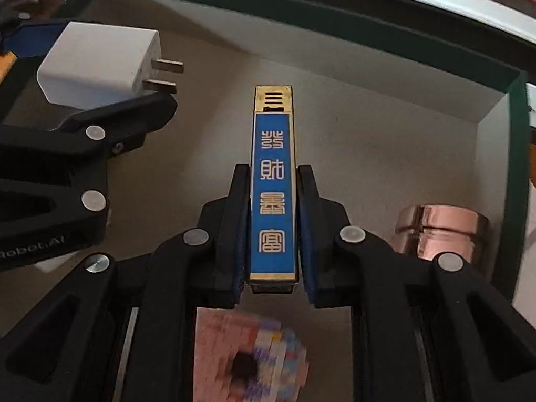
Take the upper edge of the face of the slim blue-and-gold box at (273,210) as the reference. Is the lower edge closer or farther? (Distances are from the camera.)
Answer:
closer
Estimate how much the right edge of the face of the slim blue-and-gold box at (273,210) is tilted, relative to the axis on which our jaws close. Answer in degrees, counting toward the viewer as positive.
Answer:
0
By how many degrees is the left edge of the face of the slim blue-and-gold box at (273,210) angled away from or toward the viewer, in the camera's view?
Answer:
toward by 1°
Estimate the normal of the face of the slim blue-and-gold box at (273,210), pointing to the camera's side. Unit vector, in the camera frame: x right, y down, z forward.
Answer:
[0.00, -0.52, -0.85]
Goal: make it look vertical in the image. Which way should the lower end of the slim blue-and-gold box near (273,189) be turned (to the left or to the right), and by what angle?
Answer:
0°
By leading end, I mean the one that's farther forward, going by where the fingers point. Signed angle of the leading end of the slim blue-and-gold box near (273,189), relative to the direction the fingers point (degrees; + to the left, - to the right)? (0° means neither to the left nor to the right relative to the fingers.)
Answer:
0
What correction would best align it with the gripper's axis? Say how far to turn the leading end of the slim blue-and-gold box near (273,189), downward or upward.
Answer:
turn it down by 25°
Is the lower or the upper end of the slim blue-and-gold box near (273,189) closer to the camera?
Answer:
lower
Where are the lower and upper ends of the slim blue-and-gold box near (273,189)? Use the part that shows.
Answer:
(274,292) and (272,85)
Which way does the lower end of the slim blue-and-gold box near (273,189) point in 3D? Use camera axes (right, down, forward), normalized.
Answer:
[-0.01, 0.86, -0.51]
